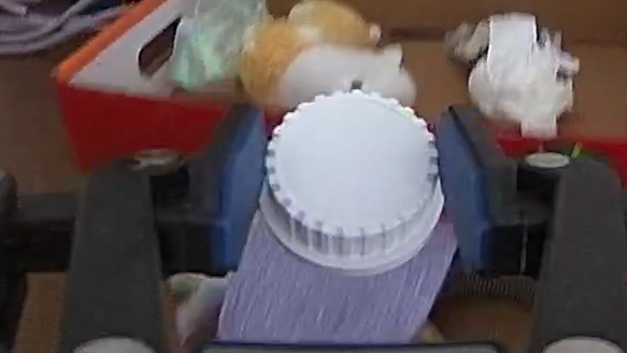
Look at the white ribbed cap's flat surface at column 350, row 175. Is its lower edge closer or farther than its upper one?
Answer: Closer.
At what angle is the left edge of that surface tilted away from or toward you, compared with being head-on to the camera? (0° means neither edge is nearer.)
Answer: 1° away.
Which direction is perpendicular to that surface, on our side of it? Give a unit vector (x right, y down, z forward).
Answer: x=-0.06, y=-0.37, z=-0.93
